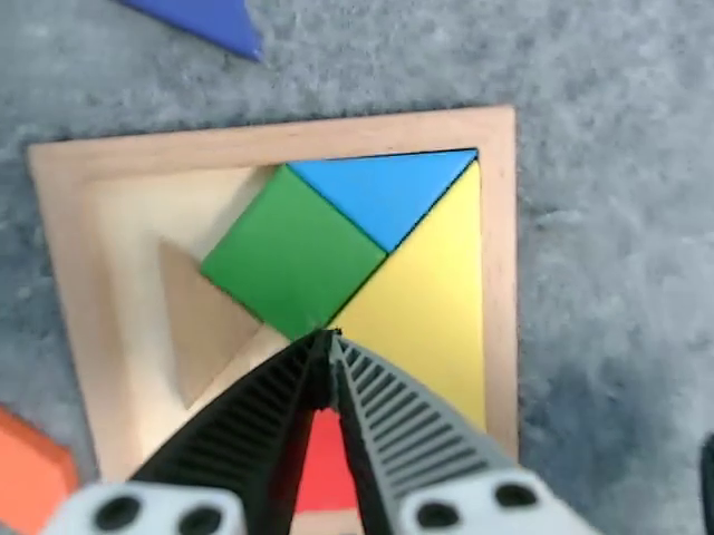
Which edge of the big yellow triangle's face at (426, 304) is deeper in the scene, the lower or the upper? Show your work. Normal (right, down, forward): [0.03, 0.21, -0.98]
Result: the lower edge
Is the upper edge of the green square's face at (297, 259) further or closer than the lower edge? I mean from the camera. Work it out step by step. Normal (right, down, forward): [0.00, 0.20, -0.98]
Result: closer
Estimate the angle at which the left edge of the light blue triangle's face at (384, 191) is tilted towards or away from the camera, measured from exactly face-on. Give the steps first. Normal (right, down, forward): [0.02, 0.19, -0.98]
Result: 4° towards the camera
